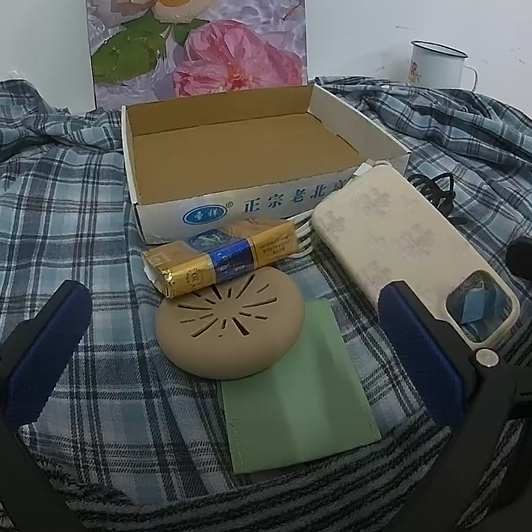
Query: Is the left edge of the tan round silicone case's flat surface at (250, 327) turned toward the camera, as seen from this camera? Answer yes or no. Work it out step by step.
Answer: Normal (right, down, forward): [-0.15, -0.77, -0.62]
Result: No
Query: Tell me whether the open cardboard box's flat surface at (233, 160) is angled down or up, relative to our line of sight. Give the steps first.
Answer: Normal (right, down, forward): [0.07, -0.64, -0.76]
Result: Up
